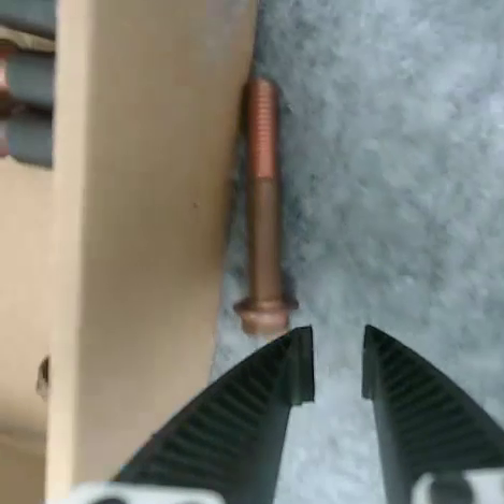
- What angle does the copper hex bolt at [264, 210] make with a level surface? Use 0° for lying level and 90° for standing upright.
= 5°
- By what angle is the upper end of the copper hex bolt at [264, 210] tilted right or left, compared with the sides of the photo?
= 0°
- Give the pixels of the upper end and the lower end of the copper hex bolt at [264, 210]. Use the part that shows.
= [263, 78] and [265, 335]
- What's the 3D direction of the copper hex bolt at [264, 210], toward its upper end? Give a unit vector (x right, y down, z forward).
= x=-0.01, y=-0.99, z=-0.12
